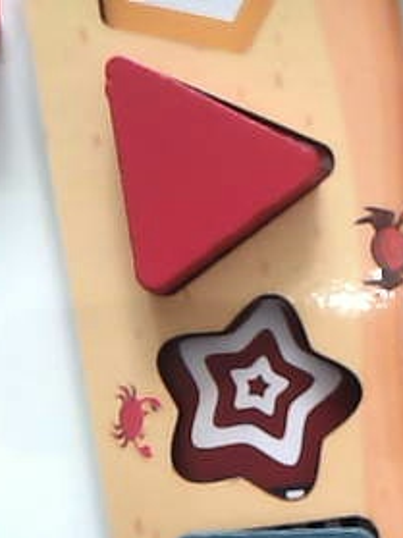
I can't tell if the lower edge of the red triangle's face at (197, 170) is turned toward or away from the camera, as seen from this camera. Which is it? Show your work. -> Normal (right, down, forward): [-0.17, -0.08, -0.98]
Result: Toward the camera
